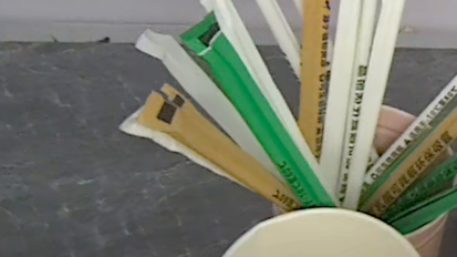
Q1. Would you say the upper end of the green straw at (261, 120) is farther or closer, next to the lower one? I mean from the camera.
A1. Closer

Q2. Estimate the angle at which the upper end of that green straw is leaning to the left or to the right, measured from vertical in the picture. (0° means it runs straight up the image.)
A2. 34° to the left

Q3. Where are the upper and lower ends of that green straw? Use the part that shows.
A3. (194, 22) and (322, 211)

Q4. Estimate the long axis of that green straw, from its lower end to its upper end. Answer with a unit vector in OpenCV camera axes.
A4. x=-0.43, y=-0.64, z=-0.63

